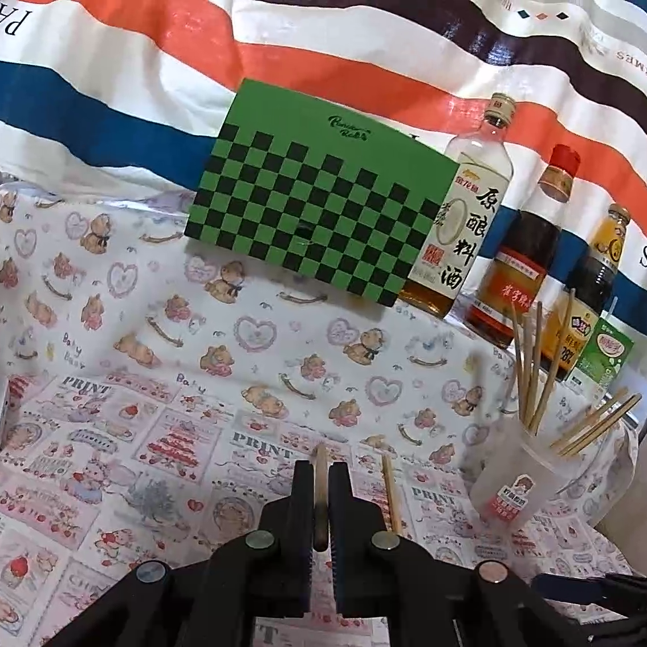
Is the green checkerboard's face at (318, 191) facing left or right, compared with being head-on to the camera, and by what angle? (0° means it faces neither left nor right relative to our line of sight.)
right by 3 deg
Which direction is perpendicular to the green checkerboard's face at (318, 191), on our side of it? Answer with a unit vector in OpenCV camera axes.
[0.06, 0.36, -0.93]
